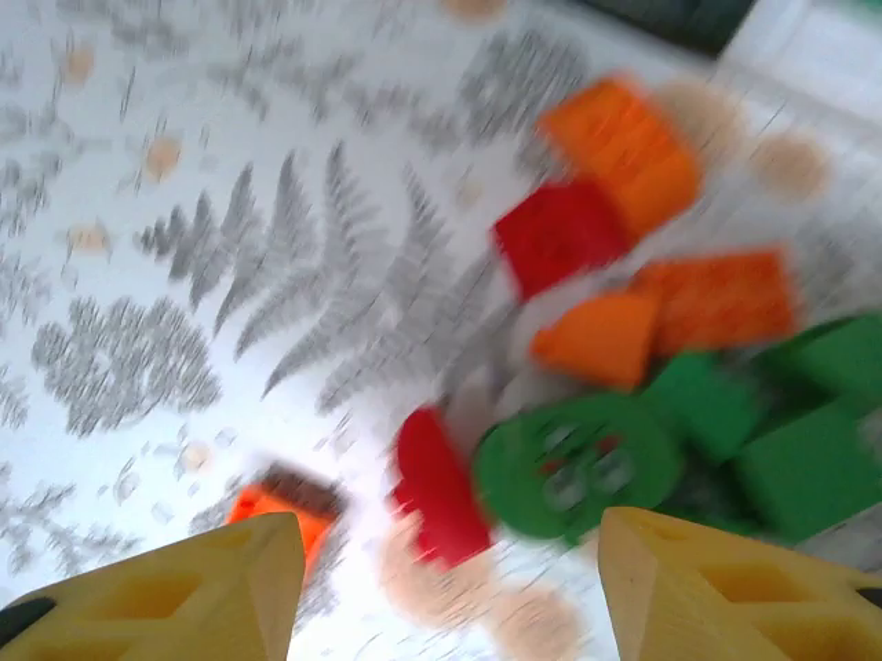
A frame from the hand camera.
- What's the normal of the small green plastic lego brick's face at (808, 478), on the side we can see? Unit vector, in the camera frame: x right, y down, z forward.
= [-0.03, -0.15, -0.99]
